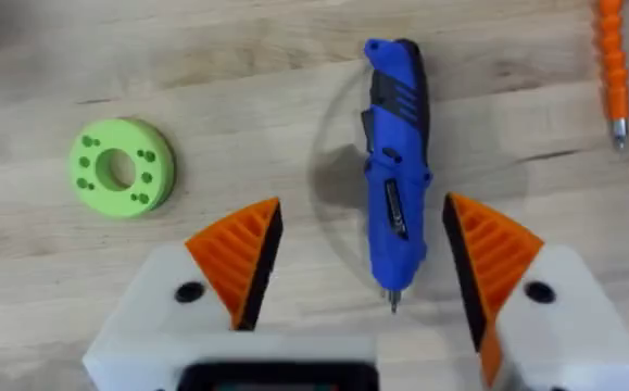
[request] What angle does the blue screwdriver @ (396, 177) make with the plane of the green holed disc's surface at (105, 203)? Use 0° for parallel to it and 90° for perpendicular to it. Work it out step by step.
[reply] Ends: upper (399, 38); lower (394, 312)
Axis, lower to upper (right, down, forward): (-0.01, -0.99, -0.13)
Other normal: (-0.14, 0.17, -0.98)
Result: 2°
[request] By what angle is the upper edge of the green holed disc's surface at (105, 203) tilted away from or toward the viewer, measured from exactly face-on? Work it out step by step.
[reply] Normal (right, down, forward): (-0.14, 0.17, -0.98)
Result: toward by 13°
